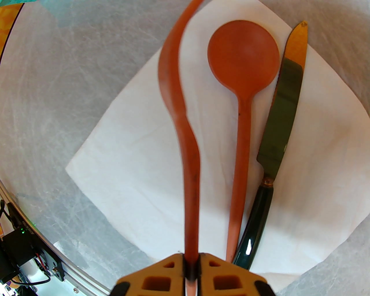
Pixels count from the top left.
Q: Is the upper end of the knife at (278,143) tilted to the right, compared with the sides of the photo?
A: Yep.
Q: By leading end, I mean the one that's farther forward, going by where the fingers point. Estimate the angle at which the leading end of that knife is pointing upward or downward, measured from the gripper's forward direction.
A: Upward by 75 degrees.
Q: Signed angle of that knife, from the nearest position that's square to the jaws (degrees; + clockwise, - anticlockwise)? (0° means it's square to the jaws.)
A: 12
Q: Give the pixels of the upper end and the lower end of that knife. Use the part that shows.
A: (293,18) and (236,265)
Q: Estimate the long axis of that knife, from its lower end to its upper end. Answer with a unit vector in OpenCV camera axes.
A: (0.19, -0.97, -0.15)
